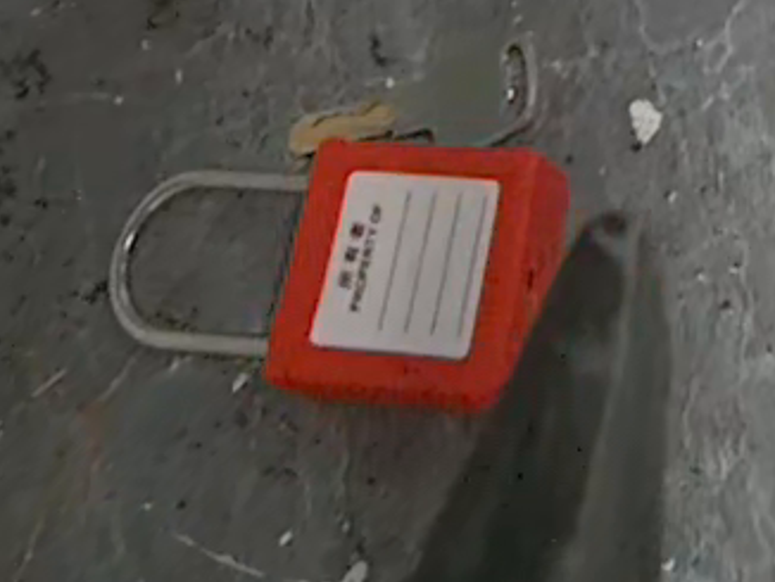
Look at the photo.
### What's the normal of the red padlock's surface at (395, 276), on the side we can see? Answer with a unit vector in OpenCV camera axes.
x=-0.40, y=-0.21, z=-0.89

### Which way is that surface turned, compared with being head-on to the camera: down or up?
up

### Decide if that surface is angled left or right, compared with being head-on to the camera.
left

